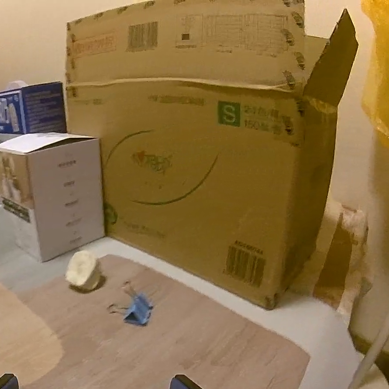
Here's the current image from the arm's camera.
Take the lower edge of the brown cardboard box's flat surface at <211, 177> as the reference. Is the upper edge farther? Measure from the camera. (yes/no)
no
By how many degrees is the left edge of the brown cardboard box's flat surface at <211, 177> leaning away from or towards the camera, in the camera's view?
30 degrees away
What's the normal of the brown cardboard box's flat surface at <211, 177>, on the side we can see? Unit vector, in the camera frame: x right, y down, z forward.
(-0.54, 0.24, -0.81)
